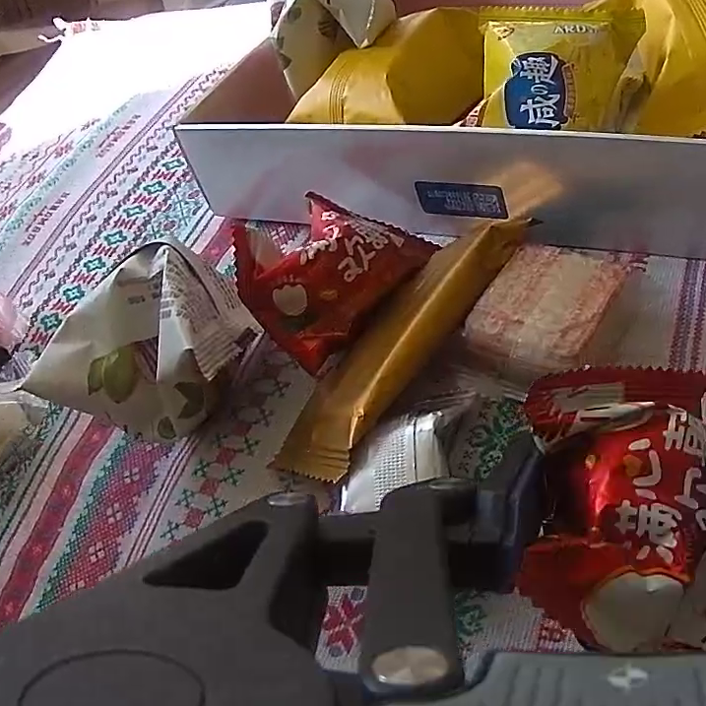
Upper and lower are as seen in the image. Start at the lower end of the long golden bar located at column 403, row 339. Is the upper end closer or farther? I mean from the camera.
Farther
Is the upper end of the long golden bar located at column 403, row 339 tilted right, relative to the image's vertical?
Yes
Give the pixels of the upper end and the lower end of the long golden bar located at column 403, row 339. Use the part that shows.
column 520, row 204 and column 291, row 477
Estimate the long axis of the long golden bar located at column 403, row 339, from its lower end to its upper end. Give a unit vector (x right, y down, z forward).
(0.64, -0.73, 0.24)
